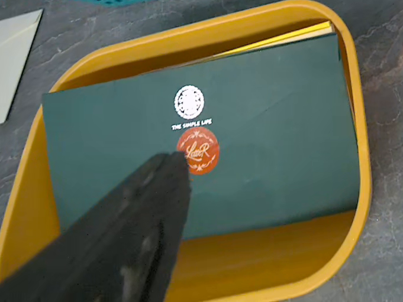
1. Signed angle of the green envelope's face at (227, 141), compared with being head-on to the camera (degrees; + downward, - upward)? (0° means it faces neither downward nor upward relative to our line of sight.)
22
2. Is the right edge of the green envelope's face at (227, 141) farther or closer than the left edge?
Closer
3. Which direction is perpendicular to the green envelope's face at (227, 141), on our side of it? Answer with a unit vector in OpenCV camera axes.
(-0.46, 0.35, -0.81)
